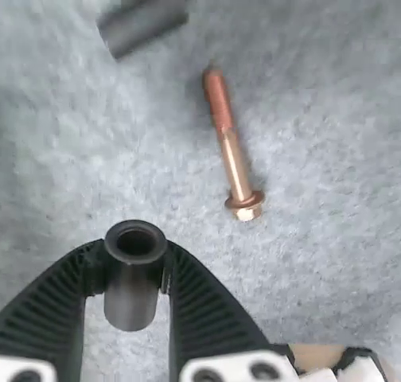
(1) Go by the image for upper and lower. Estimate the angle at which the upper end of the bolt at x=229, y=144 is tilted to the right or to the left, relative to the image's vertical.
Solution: to the left by 14 degrees
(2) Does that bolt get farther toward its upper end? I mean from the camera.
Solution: no
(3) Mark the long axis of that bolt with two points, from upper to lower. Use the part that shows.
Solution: x=210, y=66 and x=248, y=220
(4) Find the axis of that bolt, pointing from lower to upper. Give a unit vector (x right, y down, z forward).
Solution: [-0.26, -0.88, -0.40]
